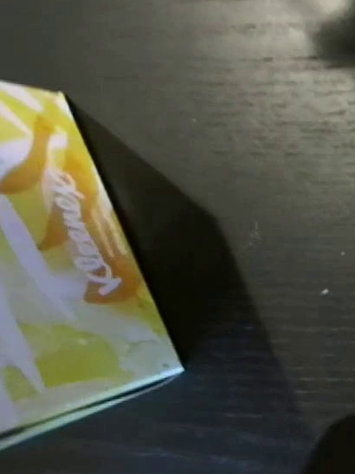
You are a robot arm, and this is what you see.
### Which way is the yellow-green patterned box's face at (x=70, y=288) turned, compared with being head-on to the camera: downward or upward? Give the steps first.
Normal (right, down, forward): [0.73, -0.37, -0.57]
Result: upward

